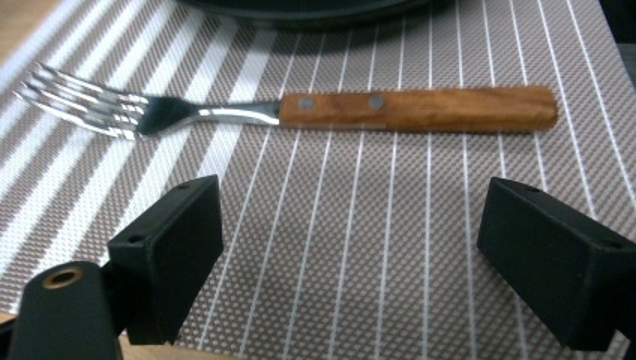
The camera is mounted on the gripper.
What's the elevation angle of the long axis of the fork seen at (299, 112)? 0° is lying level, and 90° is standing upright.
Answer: 4°.
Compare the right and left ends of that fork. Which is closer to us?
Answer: Right.
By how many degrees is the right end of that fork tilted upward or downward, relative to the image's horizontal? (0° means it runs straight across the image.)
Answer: 0°.
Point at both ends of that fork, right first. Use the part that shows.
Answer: (557, 111) and (20, 115)
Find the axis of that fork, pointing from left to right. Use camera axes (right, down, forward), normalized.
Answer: x=0.97, y=0.04, z=-0.23
